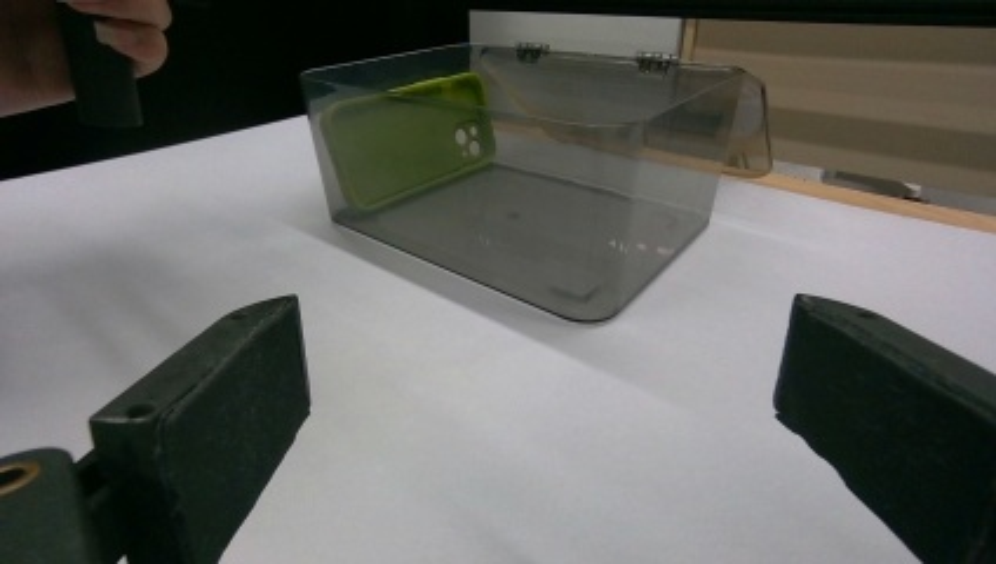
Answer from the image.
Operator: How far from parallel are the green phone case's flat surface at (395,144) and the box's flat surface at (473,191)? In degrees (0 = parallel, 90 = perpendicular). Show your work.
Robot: Normal (right, down, forward): [-0.63, 0.43, -0.65]
Other normal: [-0.62, 0.44, -0.65]
Result: 1°.
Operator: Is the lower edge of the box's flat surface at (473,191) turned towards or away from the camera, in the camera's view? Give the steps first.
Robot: Normal (right, down, forward): [-0.62, 0.44, -0.65]
Result: Away.
